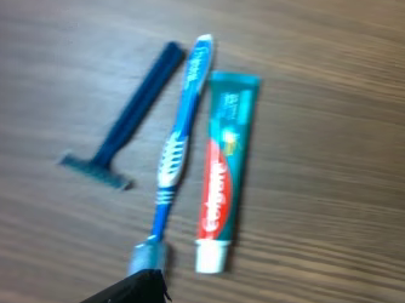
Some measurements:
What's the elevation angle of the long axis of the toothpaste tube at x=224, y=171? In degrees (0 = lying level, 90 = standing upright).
5°
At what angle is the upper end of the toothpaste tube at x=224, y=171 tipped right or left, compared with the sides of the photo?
right by 8°
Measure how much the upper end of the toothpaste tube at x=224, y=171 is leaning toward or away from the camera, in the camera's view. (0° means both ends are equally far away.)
away from the camera by 7°
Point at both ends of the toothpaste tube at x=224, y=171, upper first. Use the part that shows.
x=237, y=73 and x=210, y=273
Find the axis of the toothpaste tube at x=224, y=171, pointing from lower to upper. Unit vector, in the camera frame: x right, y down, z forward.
x=0.14, y=-0.98, z=0.15
